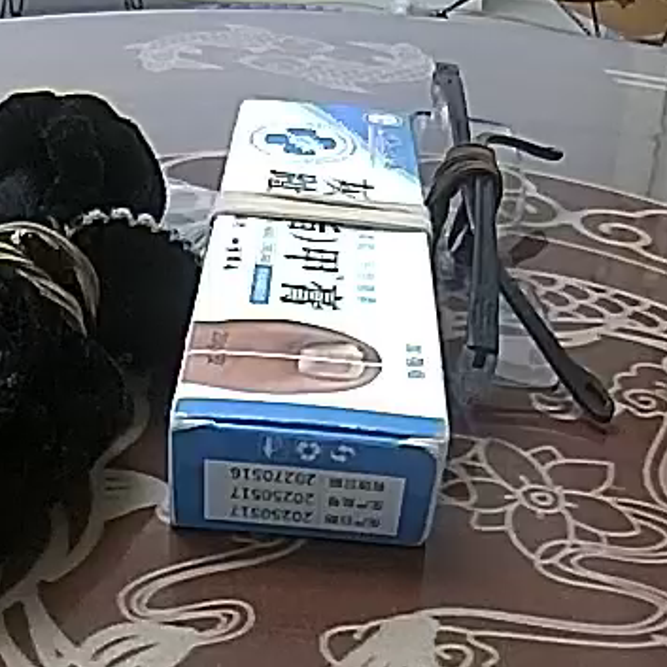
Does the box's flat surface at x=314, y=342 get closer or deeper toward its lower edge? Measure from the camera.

closer

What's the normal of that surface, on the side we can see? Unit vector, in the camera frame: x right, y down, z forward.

x=0.08, y=-0.85, z=-0.52

